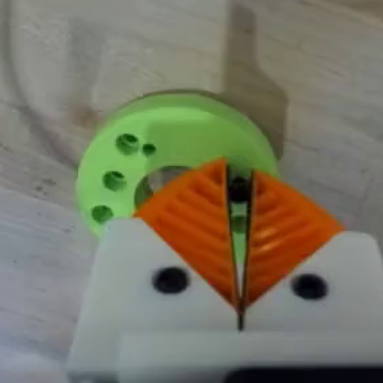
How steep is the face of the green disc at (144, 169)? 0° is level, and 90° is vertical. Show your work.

Normal (right, down, forward): (-0.10, 0.51, -0.85)
Up: (-0.08, 0.55, -0.83)
Result: 3°.

